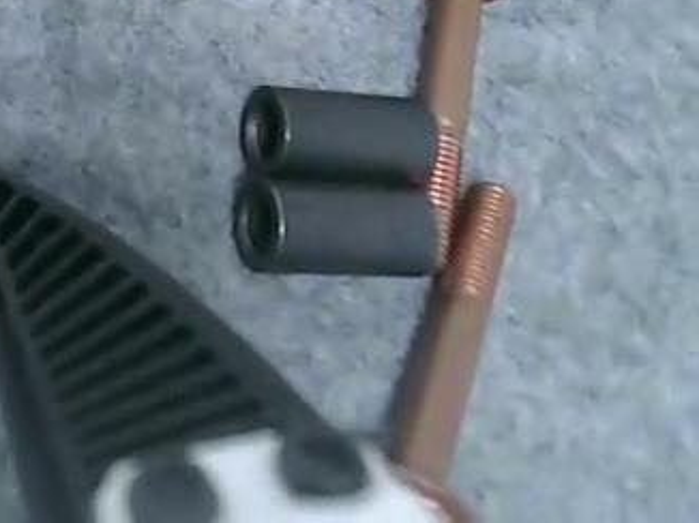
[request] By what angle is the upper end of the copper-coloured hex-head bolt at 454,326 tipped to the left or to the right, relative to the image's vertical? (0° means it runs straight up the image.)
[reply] 17° to the right
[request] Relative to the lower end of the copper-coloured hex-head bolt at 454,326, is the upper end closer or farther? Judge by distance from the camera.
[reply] Farther
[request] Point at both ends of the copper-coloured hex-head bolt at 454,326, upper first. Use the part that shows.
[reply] 498,184 and 409,475
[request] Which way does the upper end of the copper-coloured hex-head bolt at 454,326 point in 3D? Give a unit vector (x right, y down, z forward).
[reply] x=0.34, y=-0.82, z=0.47
